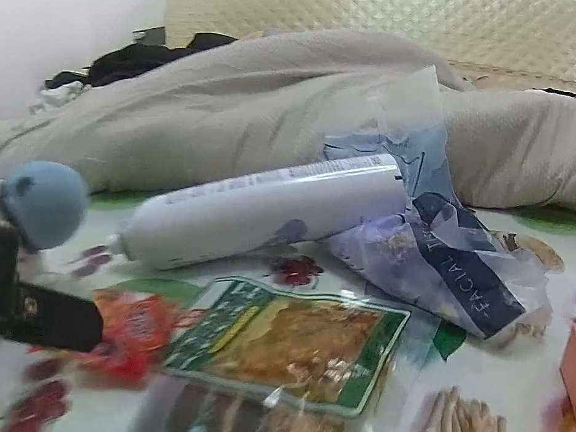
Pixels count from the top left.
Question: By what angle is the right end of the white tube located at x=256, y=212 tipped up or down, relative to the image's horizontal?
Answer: up by 12 degrees

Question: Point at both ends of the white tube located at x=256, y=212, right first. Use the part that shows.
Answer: x=404, y=186 and x=111, y=248

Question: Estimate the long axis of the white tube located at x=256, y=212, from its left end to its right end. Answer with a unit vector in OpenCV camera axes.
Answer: [0.98, -0.20, 0.03]

